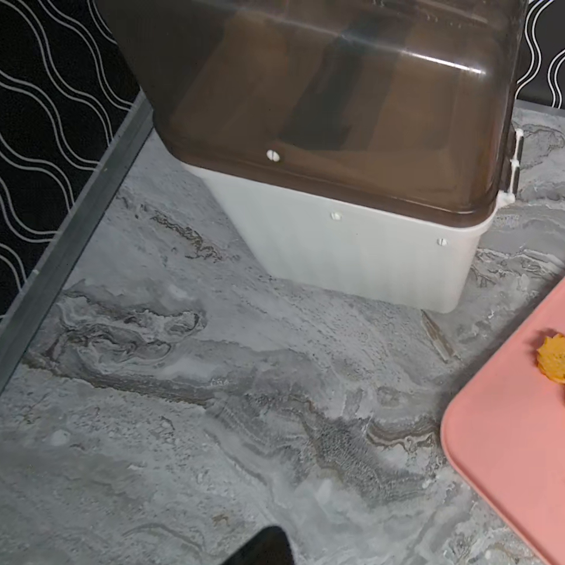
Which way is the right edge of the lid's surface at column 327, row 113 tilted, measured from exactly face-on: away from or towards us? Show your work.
Normal (right, down, forward): (-0.40, 0.78, -0.48)
Result: Towards
